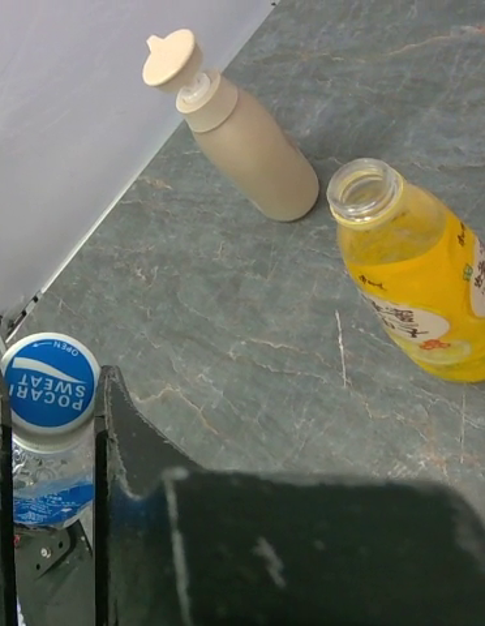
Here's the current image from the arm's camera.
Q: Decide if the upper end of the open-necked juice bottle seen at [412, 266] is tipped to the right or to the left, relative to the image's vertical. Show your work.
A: Ends: upper [360, 157]; lower [467, 383]
Result: left
